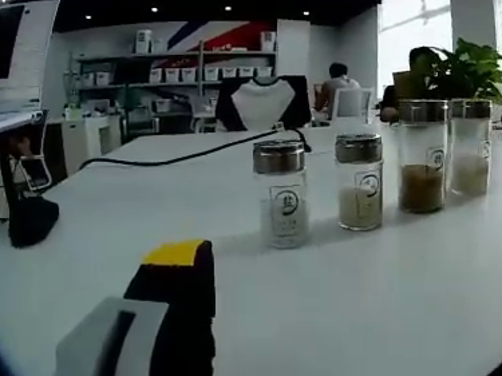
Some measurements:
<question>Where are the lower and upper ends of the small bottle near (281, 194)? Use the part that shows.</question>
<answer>(289, 248) and (276, 140)</answer>
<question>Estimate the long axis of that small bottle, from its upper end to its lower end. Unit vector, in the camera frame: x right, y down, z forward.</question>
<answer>x=0.12, y=0.96, z=0.24</answer>
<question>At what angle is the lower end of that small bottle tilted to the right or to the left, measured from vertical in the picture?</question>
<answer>7 deg right</answer>
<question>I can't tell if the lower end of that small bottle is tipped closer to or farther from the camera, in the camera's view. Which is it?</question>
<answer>Farther</answer>
